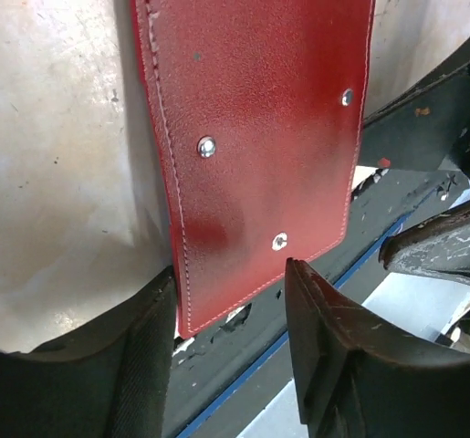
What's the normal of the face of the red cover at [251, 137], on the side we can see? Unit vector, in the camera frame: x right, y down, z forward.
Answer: [0.64, 0.39, -0.66]
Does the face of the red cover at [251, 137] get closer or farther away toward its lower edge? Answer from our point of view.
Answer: Farther away.
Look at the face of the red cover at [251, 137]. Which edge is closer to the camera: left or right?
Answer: The left edge.
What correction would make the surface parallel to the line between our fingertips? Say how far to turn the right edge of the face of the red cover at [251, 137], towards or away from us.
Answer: Turn it 40 degrees towards us.
